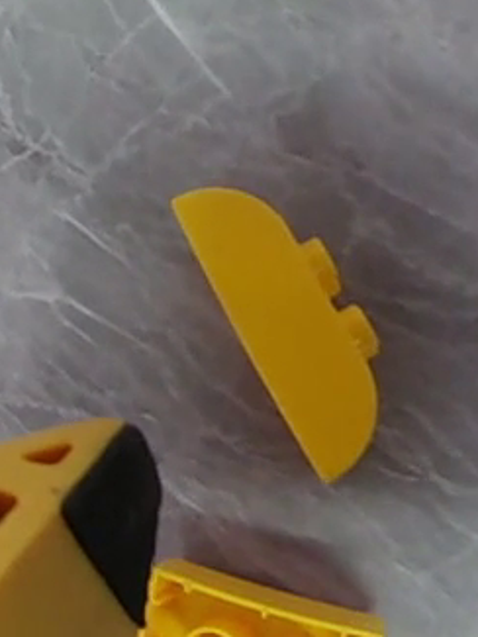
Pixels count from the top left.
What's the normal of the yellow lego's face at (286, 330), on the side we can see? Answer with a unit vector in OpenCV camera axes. (-0.16, -0.14, -0.98)
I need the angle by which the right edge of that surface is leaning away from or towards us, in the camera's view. towards us by 6°
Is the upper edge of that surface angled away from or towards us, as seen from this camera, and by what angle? away from us by 7°
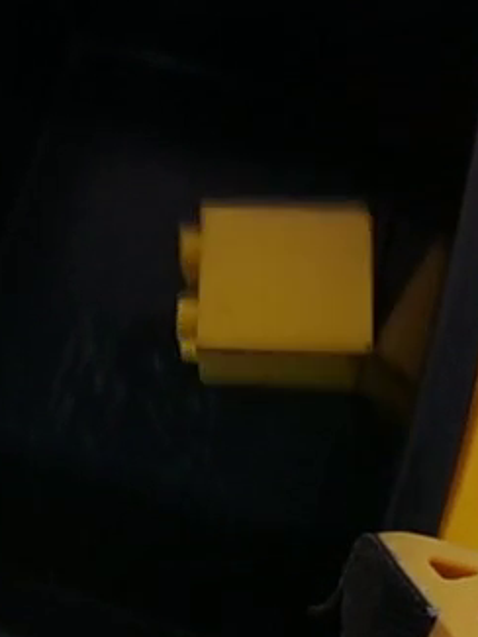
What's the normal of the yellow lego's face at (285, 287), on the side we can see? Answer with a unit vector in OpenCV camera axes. (0.05, -0.11, -0.99)
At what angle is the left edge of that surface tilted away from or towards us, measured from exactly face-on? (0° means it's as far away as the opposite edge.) towards us by 6°
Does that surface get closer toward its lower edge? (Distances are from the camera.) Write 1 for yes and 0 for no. 1
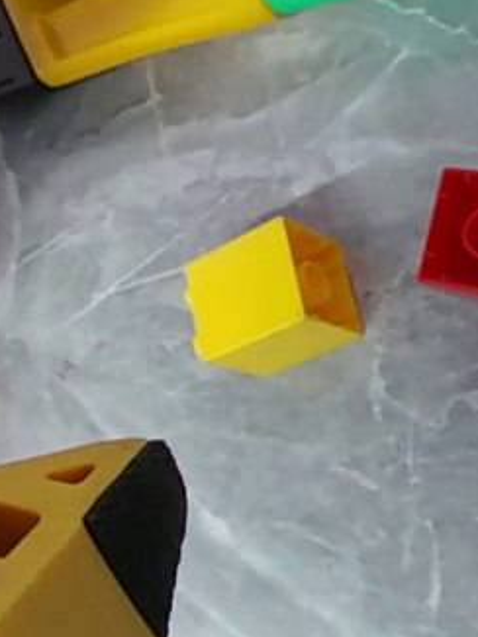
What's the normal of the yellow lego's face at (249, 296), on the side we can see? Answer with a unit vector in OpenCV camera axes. (-0.63, -0.17, -0.76)
